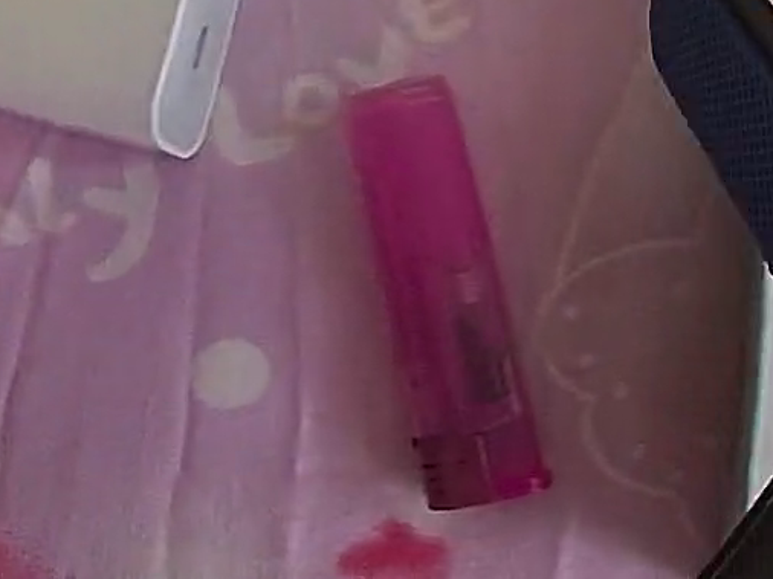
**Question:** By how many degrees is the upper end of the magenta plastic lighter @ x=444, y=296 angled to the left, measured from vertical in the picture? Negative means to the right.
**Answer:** 13

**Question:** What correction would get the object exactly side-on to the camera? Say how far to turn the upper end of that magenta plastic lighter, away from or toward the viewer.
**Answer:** turn it toward the viewer by 6 degrees

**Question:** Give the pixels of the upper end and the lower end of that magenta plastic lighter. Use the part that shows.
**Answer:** x=392, y=82 and x=493, y=505

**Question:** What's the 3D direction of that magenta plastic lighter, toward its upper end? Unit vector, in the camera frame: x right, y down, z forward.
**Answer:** [-0.21, -0.97, 0.11]

